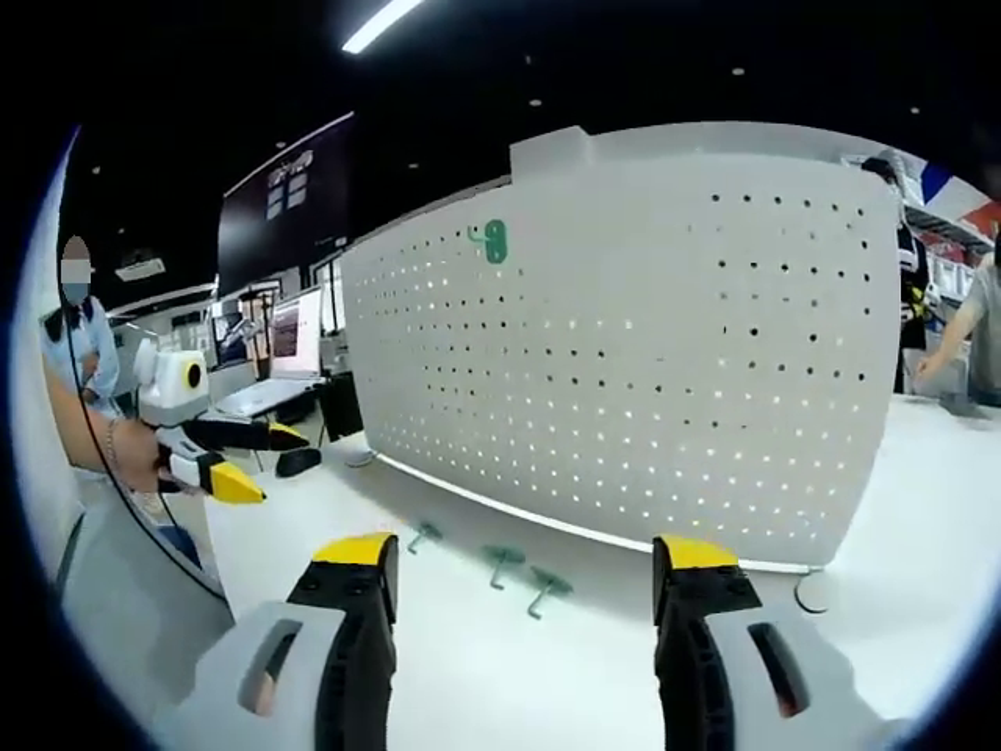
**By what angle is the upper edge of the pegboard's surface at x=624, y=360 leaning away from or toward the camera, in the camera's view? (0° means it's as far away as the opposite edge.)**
Toward by 12 deg.

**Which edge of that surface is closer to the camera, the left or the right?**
Right.

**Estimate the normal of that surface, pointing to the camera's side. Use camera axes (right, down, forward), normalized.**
x=-0.60, y=0.23, z=-0.77

